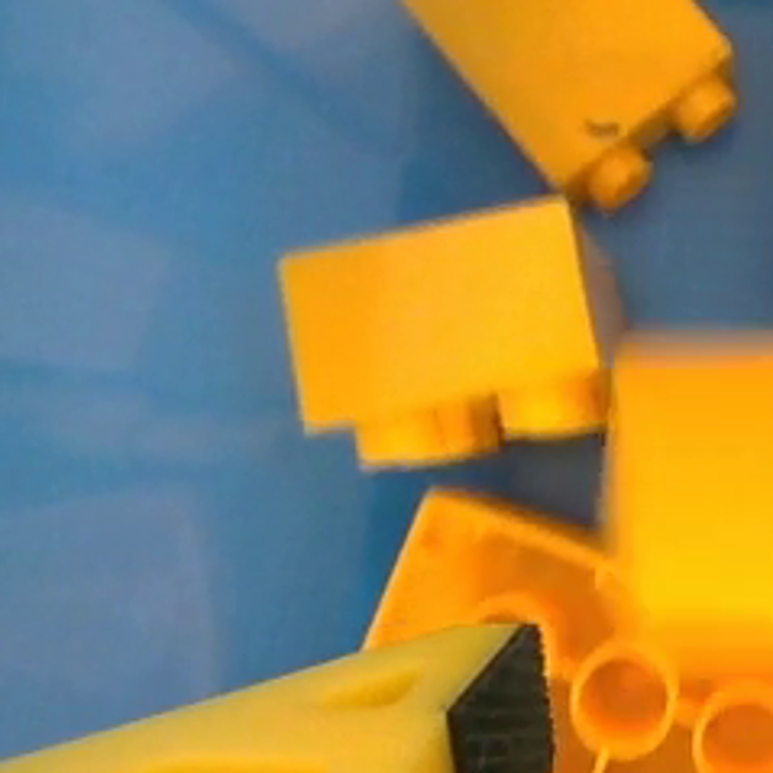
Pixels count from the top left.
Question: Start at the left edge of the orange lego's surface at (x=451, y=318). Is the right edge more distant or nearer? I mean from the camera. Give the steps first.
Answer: Normal (right, down, forward): (-0.42, 0.04, -0.91)
Result: Nearer.

